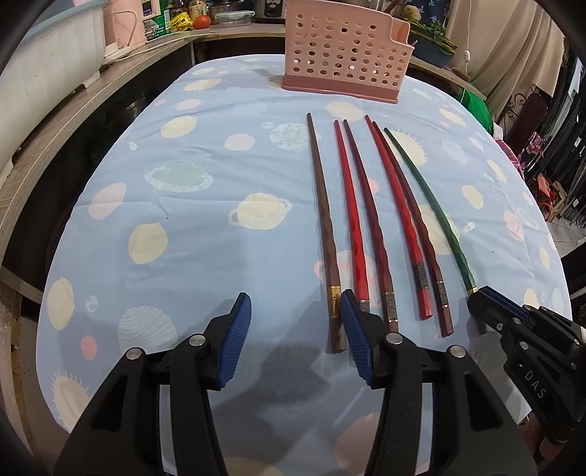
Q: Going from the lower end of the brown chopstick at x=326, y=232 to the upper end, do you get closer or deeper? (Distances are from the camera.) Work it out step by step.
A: Ends: upper x=308, y=113; lower x=338, y=352
Axis, lower to upper (right, down, forward): [-0.03, -0.87, 0.50]
Result: deeper
